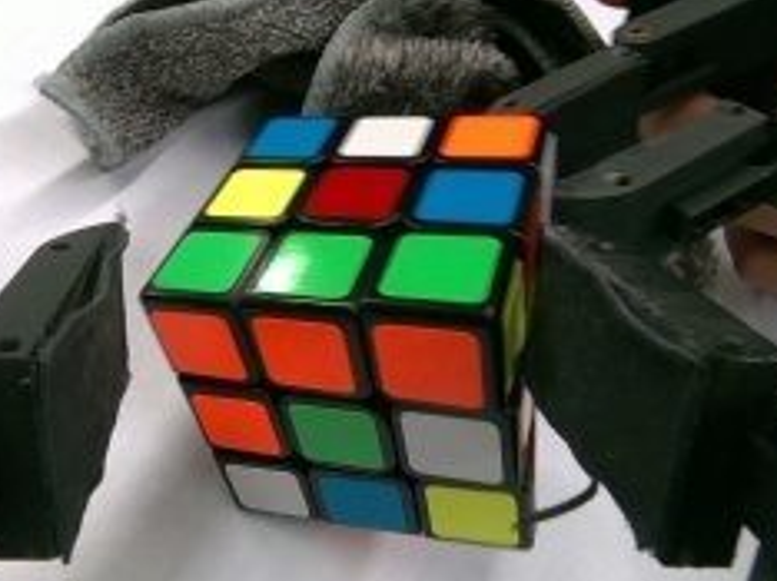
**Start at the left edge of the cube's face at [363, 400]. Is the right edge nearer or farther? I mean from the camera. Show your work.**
Normal (right, down, forward): (-0.15, 0.62, -0.77)
Result: Nearer.

